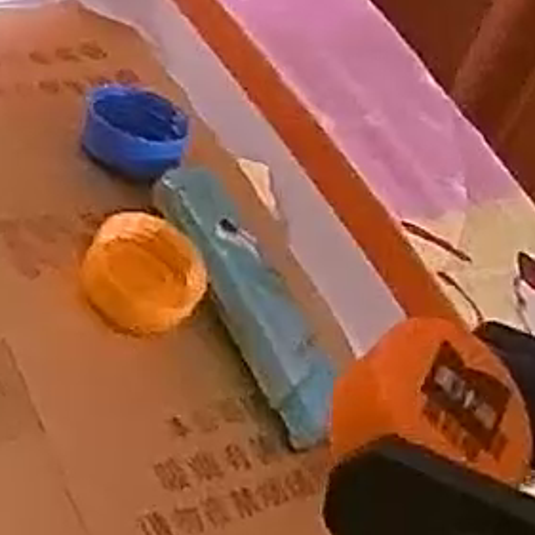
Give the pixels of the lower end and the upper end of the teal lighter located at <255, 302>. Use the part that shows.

<326, 440> and <177, 166>

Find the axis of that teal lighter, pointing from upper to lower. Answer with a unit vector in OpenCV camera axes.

[0.48, 0.79, -0.38]

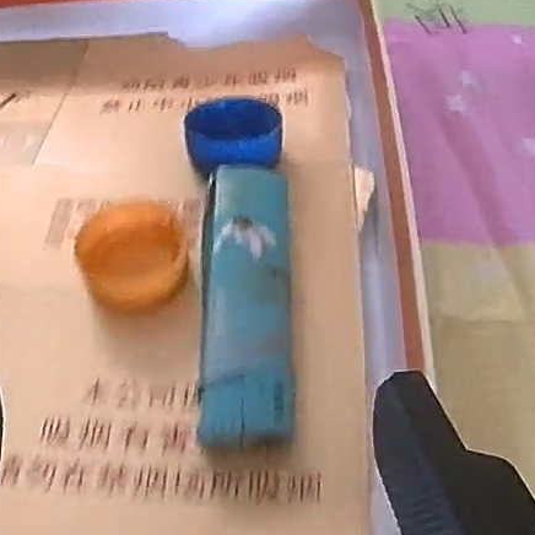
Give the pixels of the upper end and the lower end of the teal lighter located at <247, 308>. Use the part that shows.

<245, 166> and <248, 450>

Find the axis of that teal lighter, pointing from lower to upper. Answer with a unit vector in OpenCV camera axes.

[-0.03, -0.80, 0.60]

